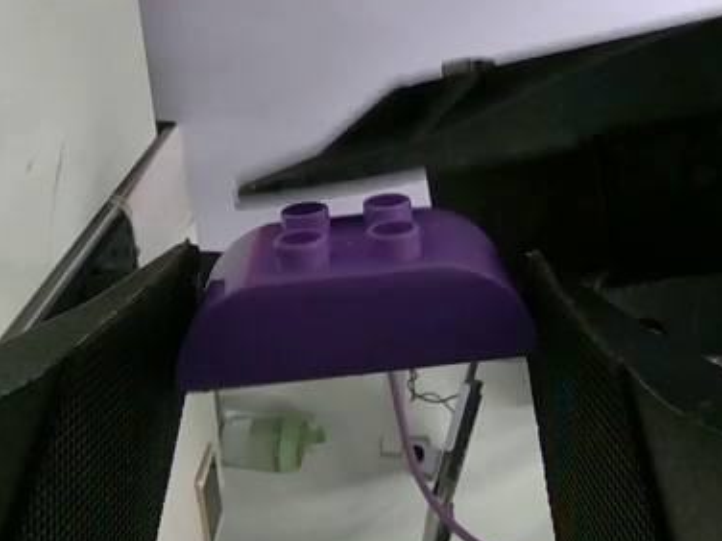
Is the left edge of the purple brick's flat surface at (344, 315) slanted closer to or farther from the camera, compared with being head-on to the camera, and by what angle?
0°
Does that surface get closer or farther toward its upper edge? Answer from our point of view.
closer
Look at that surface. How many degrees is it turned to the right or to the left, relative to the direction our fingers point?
5° right
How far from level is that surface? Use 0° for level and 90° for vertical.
85°
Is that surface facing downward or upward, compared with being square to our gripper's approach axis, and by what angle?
37° up
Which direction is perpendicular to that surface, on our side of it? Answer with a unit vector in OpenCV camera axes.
(0.03, 0.36, -0.93)
